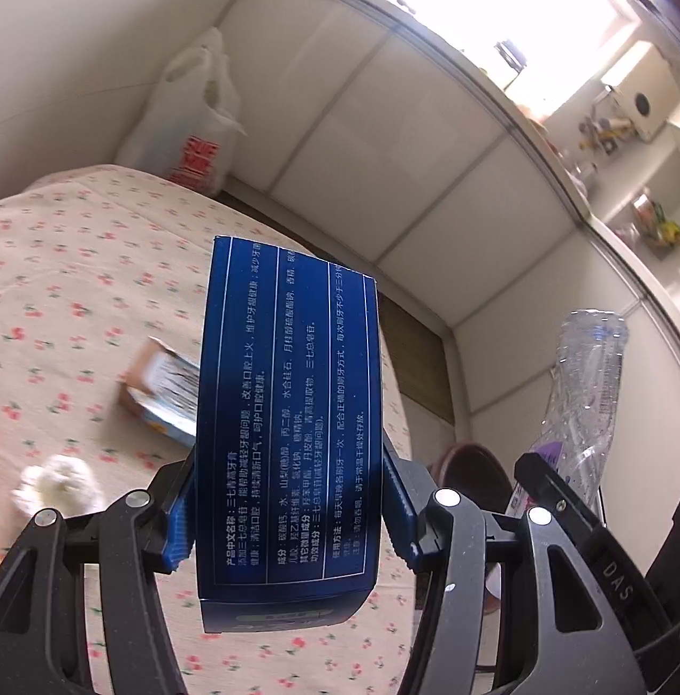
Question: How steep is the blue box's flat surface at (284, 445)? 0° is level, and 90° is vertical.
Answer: 28 deg.

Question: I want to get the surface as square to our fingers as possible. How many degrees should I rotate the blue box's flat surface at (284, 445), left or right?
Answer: Turn it left by 15 deg.

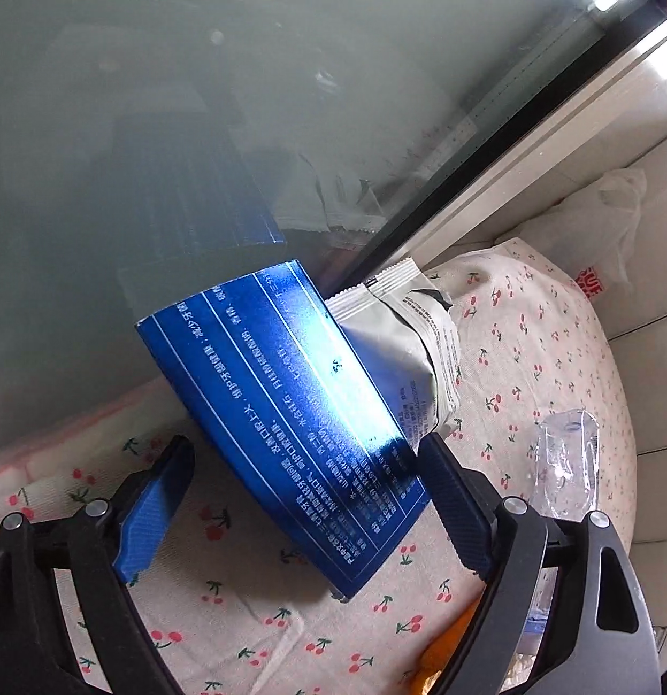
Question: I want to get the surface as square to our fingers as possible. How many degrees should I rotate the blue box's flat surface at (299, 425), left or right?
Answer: Turn it left by 30 deg.

